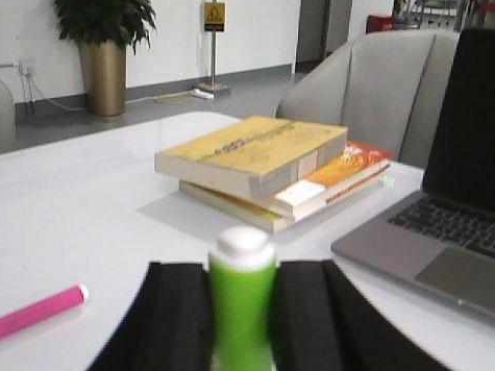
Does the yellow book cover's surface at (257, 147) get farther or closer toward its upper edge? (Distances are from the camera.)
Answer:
Farther.
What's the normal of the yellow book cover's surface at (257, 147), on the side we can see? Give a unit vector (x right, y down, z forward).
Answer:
(-0.03, -0.93, -0.37)
